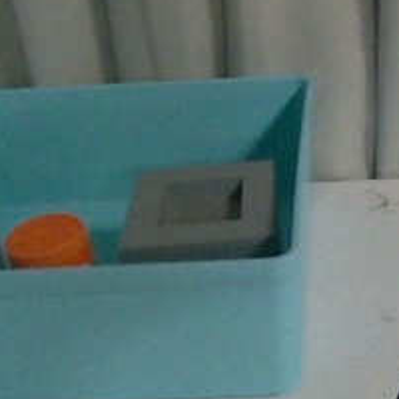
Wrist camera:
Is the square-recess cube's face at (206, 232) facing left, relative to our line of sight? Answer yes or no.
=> yes
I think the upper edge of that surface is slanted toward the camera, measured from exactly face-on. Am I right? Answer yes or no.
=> no
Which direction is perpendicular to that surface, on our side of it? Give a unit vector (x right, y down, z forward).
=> x=-0.11, y=-0.83, z=-0.54
